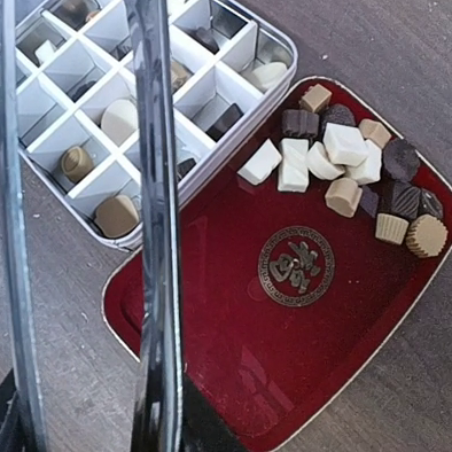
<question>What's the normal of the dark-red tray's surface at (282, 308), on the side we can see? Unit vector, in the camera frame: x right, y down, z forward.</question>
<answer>x=0.04, y=-0.14, z=-0.99</answer>
